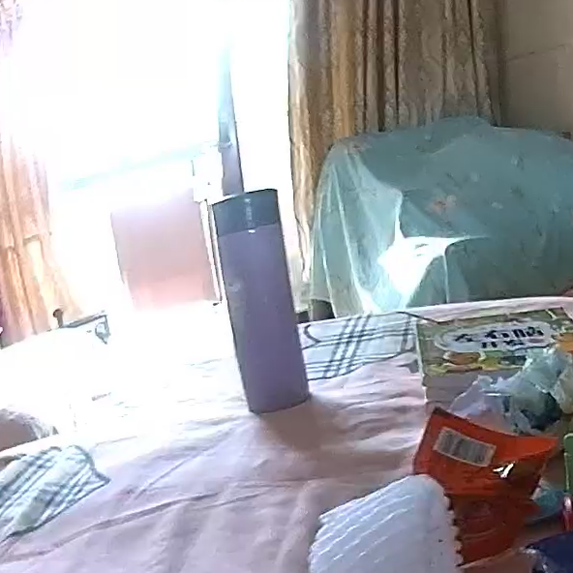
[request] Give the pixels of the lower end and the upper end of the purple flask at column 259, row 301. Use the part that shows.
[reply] column 280, row 410 and column 244, row 193
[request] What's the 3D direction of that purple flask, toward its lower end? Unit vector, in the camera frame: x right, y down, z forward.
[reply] (0.18, 0.98, 0.09)
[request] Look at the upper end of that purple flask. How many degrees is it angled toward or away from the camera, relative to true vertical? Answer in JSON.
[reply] {"direction": "away", "degrees": 4}
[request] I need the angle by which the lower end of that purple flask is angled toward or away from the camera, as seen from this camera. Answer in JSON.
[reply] {"direction": "away", "degrees": 6}
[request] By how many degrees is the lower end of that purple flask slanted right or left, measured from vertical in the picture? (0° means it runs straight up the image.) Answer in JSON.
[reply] {"direction": "right", "degrees": 10}
